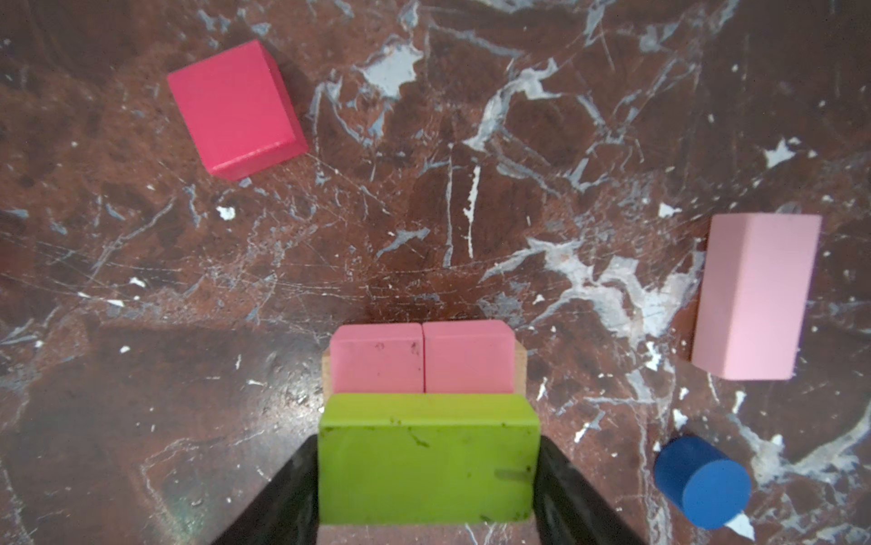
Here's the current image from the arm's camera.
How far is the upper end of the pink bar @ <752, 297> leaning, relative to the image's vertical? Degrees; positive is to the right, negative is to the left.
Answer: 2
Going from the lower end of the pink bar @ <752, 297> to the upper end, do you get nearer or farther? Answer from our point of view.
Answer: Nearer.
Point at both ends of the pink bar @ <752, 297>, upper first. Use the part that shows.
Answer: <754, 212> and <750, 384>
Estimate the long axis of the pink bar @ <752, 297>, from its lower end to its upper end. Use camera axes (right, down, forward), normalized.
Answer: x=-0.10, y=-0.99, z=-0.12
